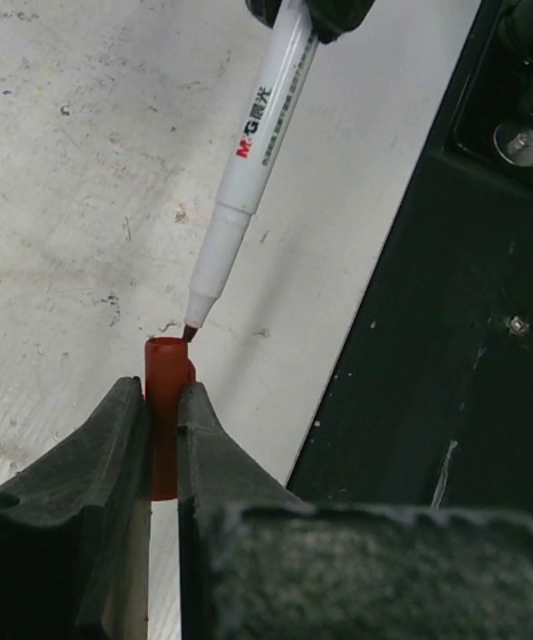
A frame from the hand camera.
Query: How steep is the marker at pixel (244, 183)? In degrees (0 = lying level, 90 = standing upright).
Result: 38°
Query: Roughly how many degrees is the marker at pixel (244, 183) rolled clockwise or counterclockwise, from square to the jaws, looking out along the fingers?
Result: clockwise by 21°
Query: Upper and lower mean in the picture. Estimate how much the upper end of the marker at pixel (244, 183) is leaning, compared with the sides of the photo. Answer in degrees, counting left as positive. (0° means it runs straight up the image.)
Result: -20
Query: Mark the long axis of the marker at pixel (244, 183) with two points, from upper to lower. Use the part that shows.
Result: (310, 2) and (186, 339)
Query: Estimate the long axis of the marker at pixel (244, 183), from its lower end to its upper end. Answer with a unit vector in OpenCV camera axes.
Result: [0.36, -0.89, -0.26]
